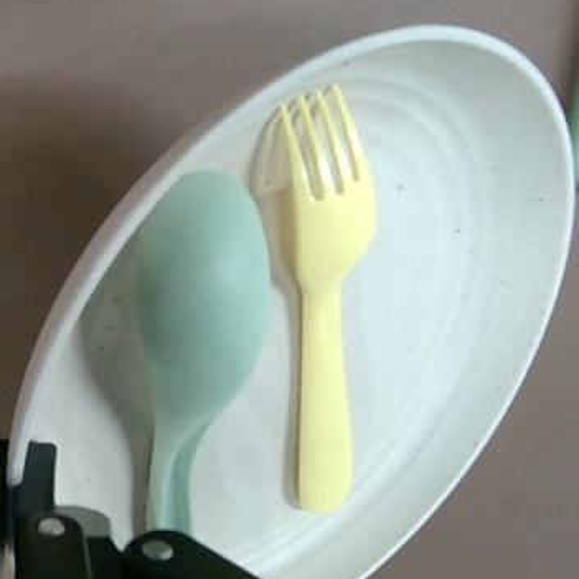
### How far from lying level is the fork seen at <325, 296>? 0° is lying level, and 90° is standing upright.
2 degrees.

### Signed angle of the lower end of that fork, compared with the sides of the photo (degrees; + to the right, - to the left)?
-1

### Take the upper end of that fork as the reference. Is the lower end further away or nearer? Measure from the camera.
Further away.

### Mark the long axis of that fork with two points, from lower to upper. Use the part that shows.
<320, 512> and <329, 85>

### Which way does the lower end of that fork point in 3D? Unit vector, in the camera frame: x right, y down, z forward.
x=0.00, y=0.84, z=0.54

